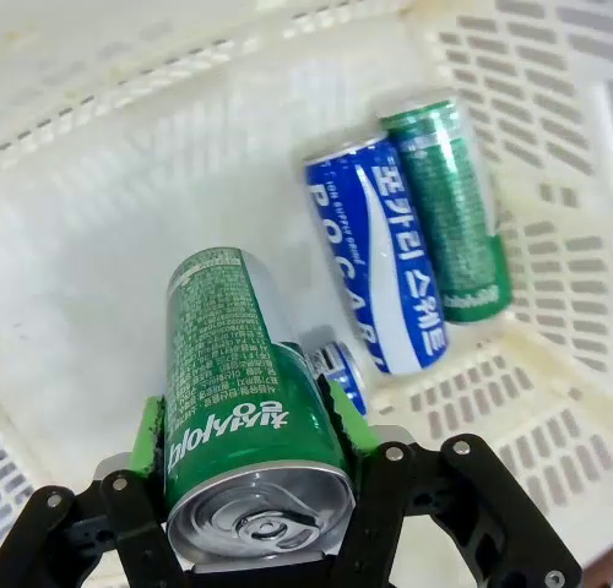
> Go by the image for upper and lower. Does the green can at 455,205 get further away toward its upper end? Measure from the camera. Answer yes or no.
No
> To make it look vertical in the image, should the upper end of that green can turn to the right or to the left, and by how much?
Turn it right by 16°
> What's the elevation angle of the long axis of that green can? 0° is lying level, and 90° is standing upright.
1°
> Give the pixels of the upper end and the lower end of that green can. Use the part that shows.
417,93 and 483,319
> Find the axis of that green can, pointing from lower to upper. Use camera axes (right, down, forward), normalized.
(-0.35, -0.88, -0.33)
